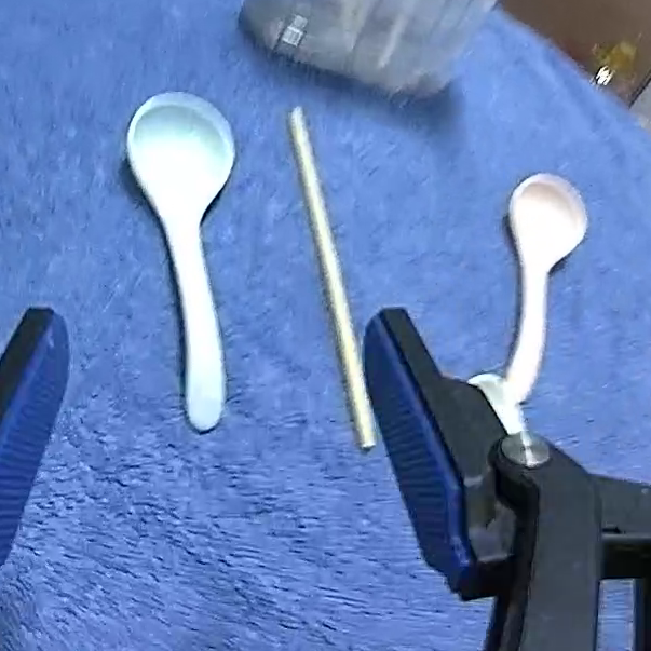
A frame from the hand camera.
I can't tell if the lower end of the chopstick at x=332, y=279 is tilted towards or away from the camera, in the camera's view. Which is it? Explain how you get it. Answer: Ends: lower x=367, y=449; upper x=292, y=108
Axis, upper to lower (right, down, forward): [0.18, 0.87, -0.46]
Result: towards
